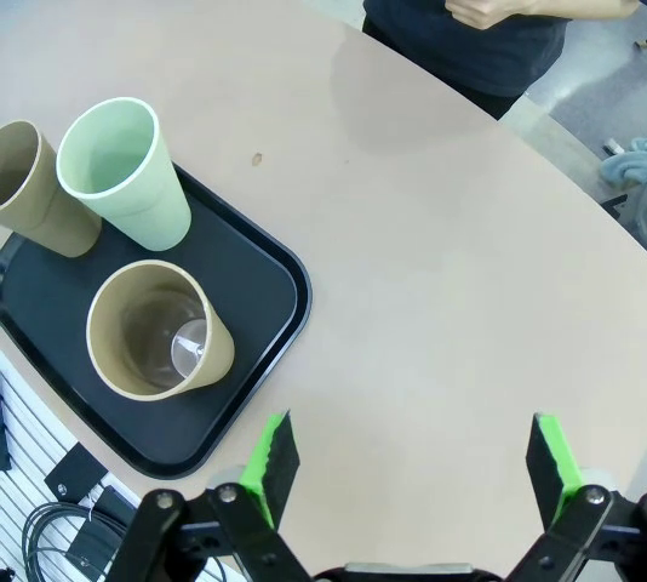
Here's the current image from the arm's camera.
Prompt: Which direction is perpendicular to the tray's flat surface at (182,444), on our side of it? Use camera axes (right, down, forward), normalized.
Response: [0.04, -0.21, -0.98]

